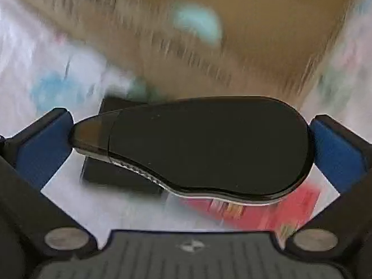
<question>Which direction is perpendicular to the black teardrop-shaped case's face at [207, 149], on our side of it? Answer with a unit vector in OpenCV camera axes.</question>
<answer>(0.03, -0.34, -0.94)</answer>
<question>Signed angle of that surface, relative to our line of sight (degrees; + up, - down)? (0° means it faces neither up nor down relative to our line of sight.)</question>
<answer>19</answer>
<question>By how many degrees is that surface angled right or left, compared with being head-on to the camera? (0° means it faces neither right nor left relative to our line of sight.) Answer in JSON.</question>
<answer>{"direction": "right", "degrees": 4}</answer>
